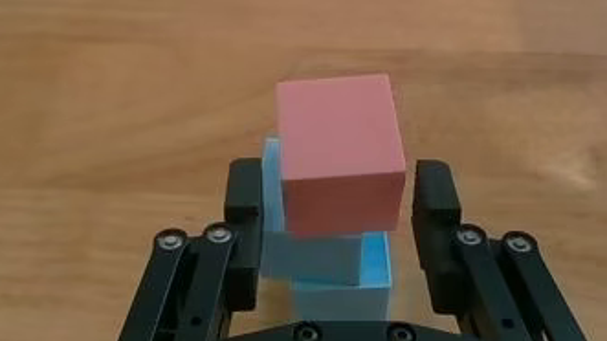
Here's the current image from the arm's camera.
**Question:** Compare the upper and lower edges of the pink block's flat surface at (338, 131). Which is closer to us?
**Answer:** lower

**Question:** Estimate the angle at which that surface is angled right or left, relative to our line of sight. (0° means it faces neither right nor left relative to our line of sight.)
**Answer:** 1 degree left

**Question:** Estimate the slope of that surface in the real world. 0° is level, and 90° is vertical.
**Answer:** 2 degrees

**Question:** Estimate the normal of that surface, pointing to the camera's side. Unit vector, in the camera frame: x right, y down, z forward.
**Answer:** [-0.05, -0.51, -0.86]

